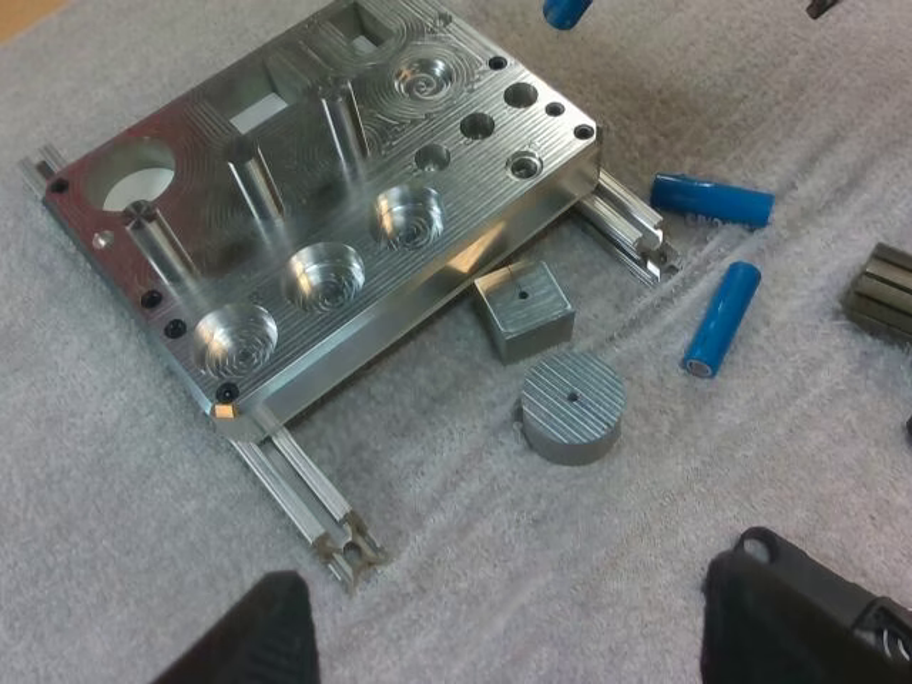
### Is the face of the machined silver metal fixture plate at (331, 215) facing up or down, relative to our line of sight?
Up

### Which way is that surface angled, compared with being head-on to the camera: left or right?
Left

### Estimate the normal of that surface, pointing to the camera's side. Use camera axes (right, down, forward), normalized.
(-0.08, -0.47, -0.88)

